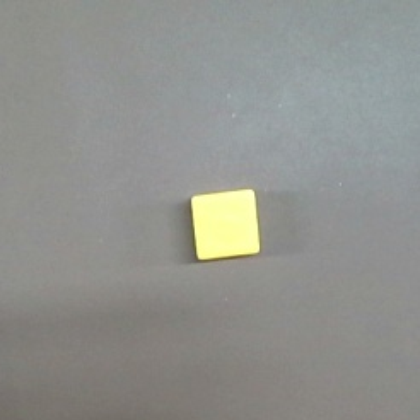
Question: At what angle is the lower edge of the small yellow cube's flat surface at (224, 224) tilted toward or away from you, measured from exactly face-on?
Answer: Away by 2 deg.

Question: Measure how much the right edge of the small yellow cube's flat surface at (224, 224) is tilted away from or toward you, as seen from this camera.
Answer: Toward by 1 deg.

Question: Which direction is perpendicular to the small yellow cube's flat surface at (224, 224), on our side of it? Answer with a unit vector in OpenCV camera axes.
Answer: (-0.04, 0.01, -1.00)

